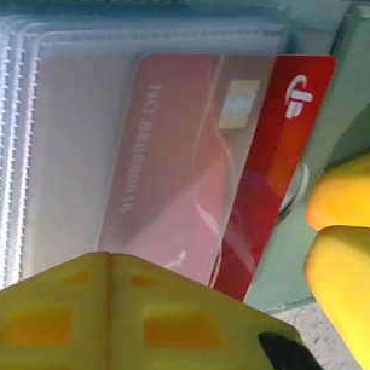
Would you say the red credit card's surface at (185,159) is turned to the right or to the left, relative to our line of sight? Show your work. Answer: Normal (right, down, forward): [0.57, 0.52, -0.63]
Result: Right.
